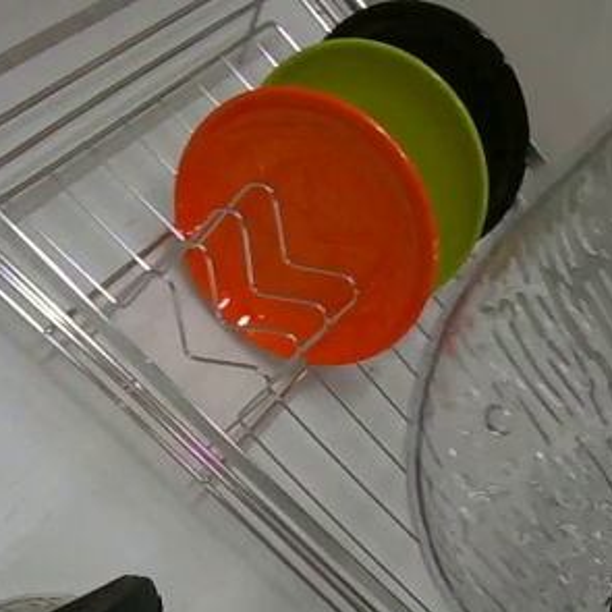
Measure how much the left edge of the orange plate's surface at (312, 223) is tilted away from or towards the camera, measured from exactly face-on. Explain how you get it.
Normal (right, down, forward): x=-0.39, y=0.34, z=-0.86
Result: away by 23°
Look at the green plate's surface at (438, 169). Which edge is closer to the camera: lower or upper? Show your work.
Normal (right, down, forward): x=-0.41, y=0.34, z=-0.85
Result: upper
